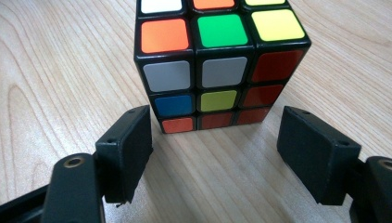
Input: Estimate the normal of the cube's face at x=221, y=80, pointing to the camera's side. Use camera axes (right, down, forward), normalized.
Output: [0.12, 0.86, -0.50]
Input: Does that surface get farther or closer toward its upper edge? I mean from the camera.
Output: Closer
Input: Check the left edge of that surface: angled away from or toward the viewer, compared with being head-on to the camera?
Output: Toward
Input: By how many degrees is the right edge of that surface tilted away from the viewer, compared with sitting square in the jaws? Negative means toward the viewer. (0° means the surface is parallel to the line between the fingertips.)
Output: 7
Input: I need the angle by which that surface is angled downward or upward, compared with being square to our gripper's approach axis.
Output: Down by 42 degrees
